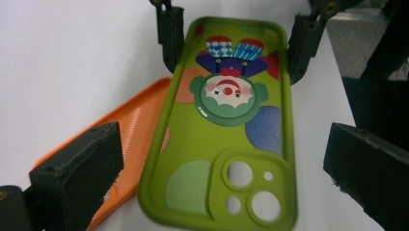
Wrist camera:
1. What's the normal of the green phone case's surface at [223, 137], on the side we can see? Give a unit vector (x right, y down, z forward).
(-0.02, -0.53, -0.85)
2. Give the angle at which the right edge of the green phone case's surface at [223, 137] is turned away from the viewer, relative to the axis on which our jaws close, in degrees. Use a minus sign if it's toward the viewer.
-1
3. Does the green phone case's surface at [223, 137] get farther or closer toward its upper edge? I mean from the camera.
Farther
